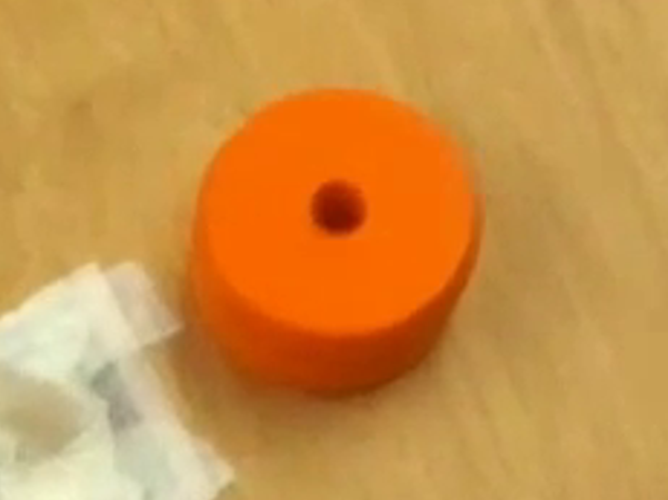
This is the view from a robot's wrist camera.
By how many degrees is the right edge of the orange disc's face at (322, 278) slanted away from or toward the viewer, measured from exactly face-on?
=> Toward by 3 degrees
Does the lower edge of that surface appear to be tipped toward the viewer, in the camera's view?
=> Yes
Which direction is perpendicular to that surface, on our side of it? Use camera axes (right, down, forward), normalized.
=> x=-0.04, y=-0.38, z=-0.92
